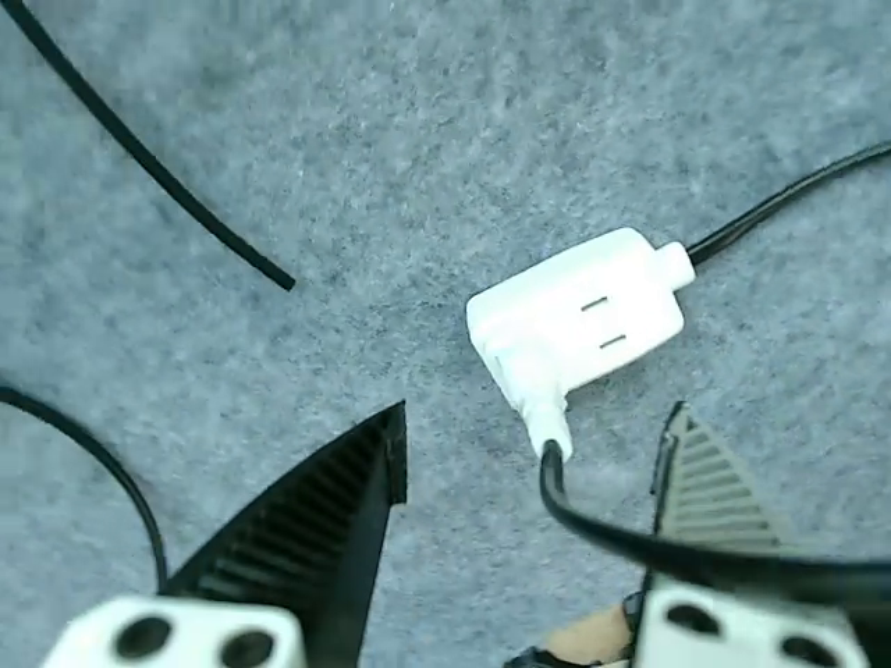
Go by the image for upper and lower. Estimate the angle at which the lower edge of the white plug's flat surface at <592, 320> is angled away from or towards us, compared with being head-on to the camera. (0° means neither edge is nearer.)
Away by 14 deg
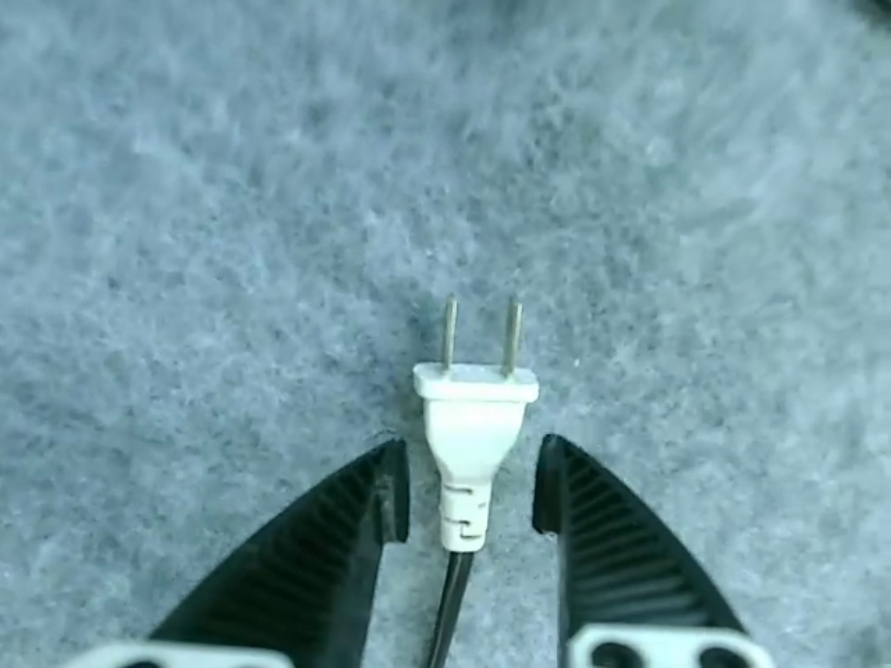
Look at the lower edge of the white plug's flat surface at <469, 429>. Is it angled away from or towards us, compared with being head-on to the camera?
Away
